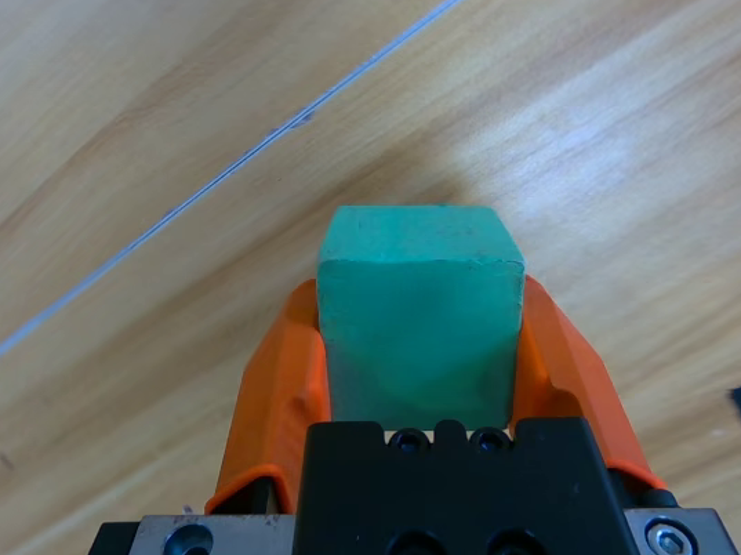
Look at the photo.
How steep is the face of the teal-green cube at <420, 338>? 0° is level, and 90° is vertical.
4°
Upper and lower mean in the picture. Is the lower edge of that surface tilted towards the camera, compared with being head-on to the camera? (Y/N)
N
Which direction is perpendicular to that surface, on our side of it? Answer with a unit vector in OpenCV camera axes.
[-0.02, 0.41, -0.91]
